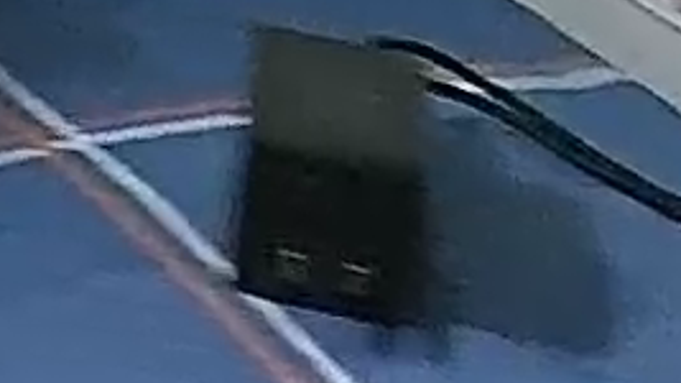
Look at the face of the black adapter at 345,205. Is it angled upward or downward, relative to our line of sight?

downward

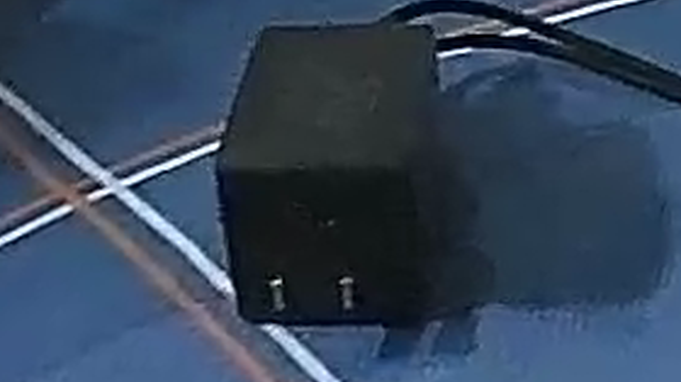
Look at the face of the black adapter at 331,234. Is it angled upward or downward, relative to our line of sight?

downward

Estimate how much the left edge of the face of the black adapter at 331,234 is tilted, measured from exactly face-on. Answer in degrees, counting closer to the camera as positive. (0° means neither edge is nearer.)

-5

